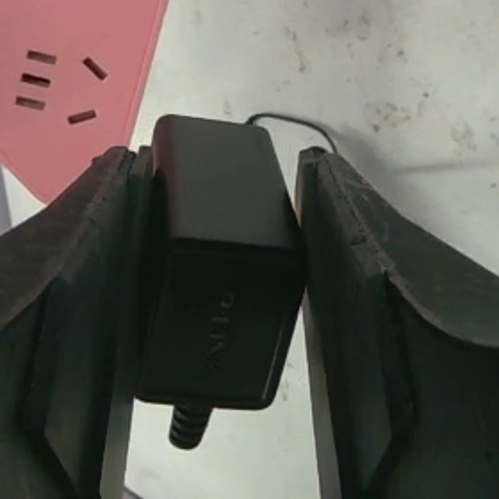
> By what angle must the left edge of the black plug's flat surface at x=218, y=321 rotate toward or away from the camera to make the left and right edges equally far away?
Turn it away from the camera by 6°.
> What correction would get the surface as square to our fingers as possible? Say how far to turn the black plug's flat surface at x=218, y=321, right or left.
Turn it left by 7°.
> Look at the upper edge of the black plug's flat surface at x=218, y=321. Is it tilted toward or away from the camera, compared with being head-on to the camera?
Toward the camera.
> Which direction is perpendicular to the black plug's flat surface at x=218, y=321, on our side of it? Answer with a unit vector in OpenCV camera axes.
[0.12, 0.52, -0.85]
